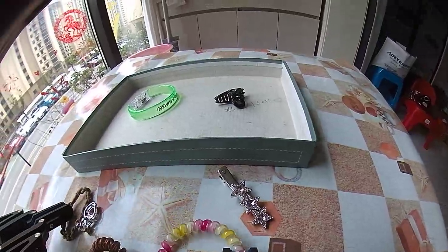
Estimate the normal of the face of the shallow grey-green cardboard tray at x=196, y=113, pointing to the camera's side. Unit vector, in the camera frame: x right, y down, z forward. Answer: (-0.08, -0.77, -0.63)
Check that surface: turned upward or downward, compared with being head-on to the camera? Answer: up
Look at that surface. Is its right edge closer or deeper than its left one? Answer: closer
